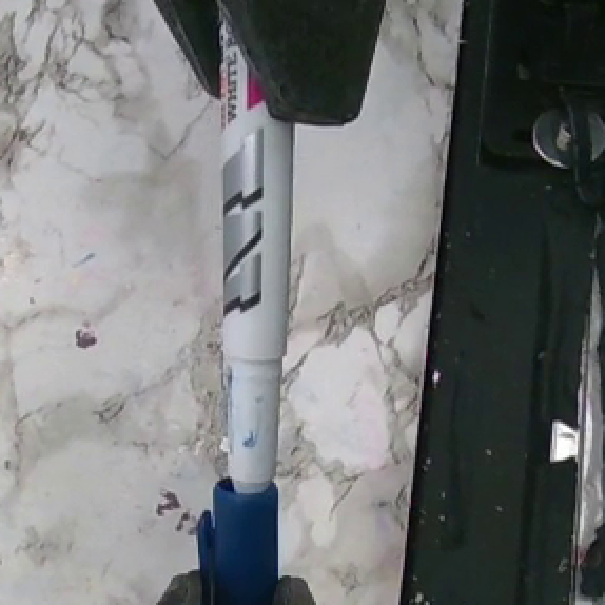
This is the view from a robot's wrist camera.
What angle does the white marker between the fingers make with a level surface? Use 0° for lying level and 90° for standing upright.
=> 39 deg
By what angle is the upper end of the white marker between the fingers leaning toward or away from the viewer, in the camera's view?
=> toward the viewer by 13 deg
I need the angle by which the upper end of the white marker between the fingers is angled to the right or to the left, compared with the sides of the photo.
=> to the right by 1 deg
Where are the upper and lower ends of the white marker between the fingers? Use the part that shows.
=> (258, 25) and (252, 492)
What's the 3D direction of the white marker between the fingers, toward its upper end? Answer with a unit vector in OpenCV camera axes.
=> (0.04, -0.97, -0.24)
